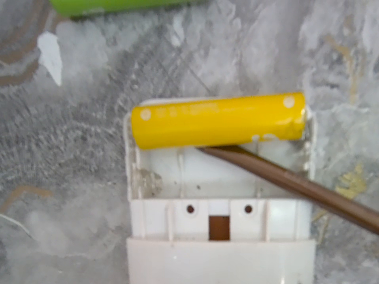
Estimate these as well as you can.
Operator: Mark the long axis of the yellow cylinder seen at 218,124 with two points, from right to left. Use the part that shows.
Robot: 305,118 and 131,129
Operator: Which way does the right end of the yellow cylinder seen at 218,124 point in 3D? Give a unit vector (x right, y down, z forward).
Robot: [0.97, -0.07, -0.22]
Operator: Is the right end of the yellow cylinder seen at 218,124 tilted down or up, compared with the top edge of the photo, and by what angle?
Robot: 4 deg up
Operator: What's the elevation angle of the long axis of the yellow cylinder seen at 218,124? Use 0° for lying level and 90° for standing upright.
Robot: 4 deg
